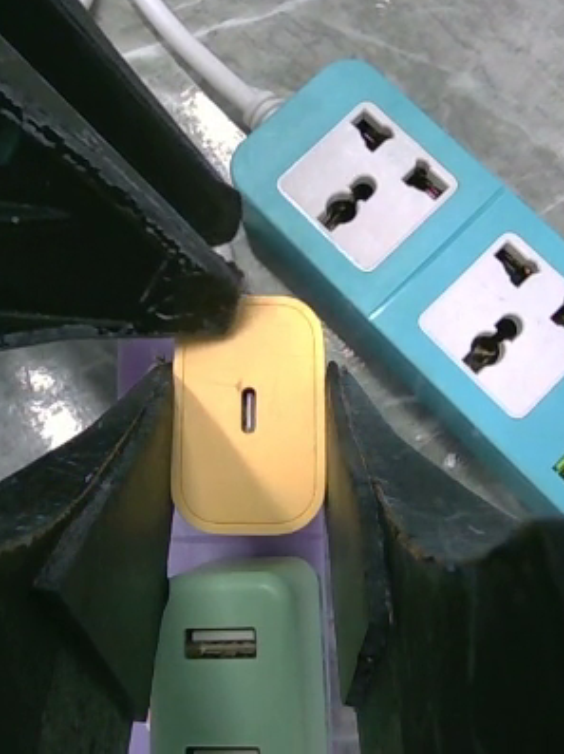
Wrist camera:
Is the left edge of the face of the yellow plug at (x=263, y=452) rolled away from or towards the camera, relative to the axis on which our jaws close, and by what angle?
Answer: 0°
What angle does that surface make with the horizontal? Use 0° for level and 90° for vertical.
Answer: 3°
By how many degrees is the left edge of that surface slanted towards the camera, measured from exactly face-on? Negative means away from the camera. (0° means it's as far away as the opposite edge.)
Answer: -2
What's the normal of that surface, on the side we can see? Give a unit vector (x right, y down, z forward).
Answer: [-0.01, -0.13, -0.99]
